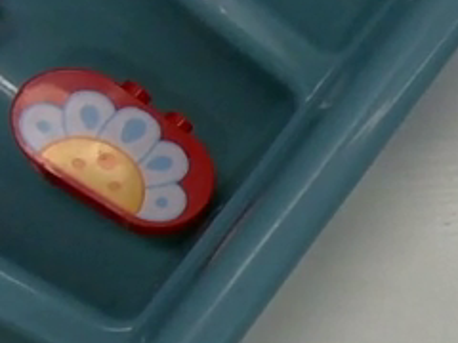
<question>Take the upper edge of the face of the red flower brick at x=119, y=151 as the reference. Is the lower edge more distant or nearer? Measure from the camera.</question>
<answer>Nearer</answer>
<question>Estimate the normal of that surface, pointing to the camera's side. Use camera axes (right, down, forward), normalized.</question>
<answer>(0.07, -0.17, -0.98)</answer>
